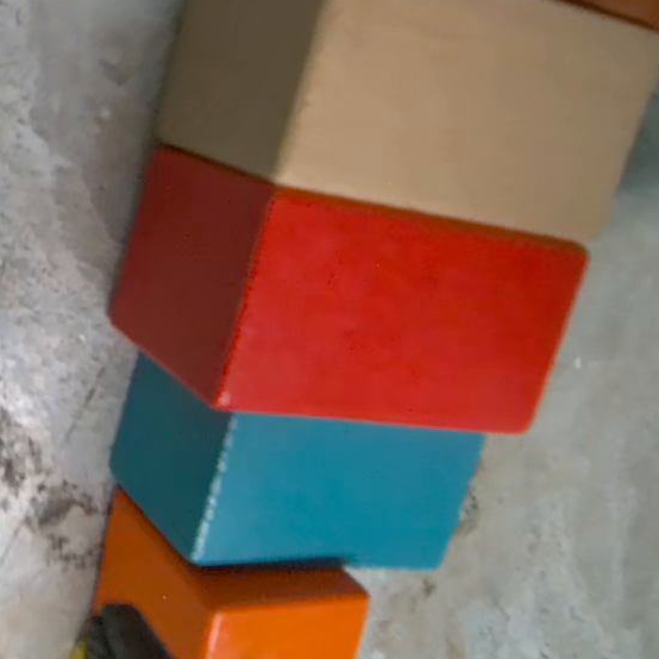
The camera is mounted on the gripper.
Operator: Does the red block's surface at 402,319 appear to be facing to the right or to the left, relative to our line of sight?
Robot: to the right
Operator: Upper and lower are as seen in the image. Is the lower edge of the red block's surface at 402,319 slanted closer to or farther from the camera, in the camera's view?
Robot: farther from the camera
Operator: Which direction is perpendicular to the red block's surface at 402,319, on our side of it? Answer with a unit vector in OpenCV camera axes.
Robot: x=0.64, y=0.36, z=-0.68
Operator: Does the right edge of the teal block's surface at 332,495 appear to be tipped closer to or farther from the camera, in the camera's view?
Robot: farther from the camera
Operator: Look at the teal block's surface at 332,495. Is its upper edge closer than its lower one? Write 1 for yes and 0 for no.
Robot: 1
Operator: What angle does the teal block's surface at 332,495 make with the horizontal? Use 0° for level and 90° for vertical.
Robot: 1 deg
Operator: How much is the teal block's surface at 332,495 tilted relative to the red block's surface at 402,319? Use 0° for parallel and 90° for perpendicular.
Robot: 1 deg
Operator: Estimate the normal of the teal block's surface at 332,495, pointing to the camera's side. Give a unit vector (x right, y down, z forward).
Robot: x=0.64, y=0.37, z=-0.68
